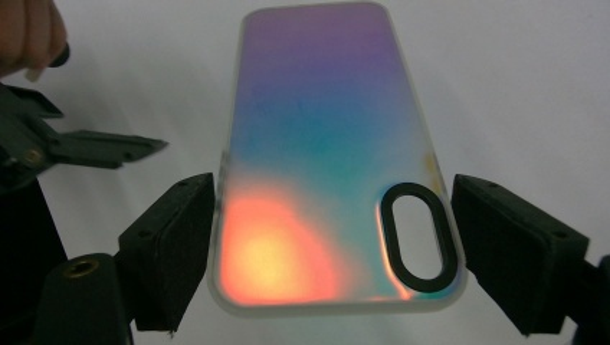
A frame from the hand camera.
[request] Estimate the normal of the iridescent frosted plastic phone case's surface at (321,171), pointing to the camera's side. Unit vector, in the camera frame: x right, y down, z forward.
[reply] [-0.01, -0.52, -0.86]
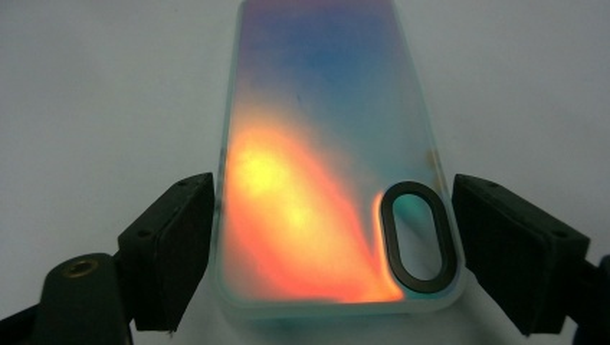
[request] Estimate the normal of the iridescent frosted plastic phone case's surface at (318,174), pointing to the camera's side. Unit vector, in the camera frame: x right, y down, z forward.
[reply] [-0.05, -0.42, -0.91]
